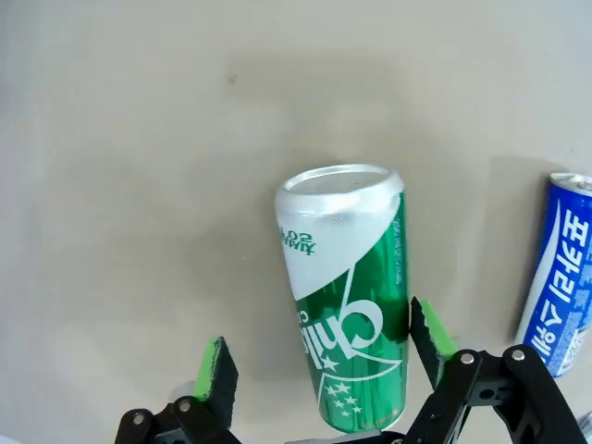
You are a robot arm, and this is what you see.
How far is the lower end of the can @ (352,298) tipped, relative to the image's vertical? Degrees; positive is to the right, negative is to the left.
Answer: 7
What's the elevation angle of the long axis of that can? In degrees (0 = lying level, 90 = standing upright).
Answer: 1°
